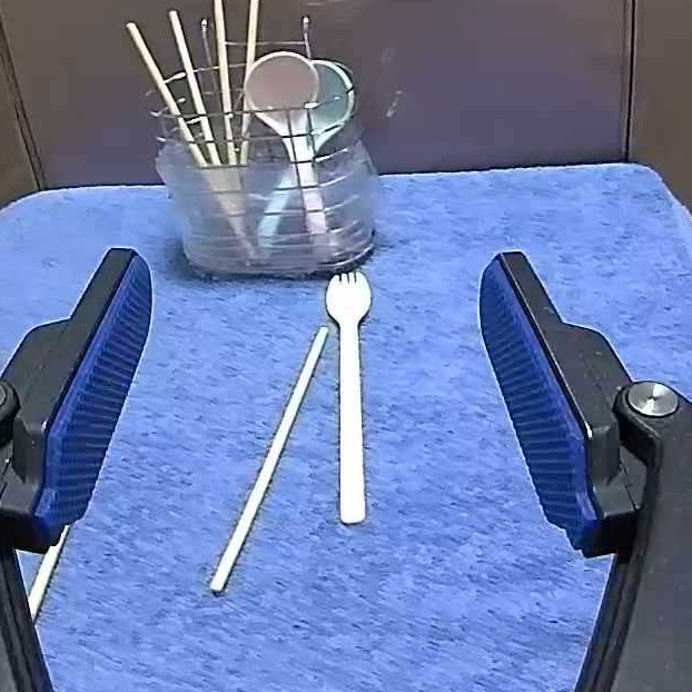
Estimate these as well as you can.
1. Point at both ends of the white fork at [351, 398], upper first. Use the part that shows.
[347, 270] and [353, 524]
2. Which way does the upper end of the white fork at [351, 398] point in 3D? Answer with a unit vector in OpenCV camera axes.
[-0.02, -0.70, 0.71]
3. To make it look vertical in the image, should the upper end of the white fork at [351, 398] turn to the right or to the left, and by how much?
Turn it to the right by 1 deg.
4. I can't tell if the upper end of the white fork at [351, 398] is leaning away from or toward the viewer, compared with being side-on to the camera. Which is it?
Away from the viewer.
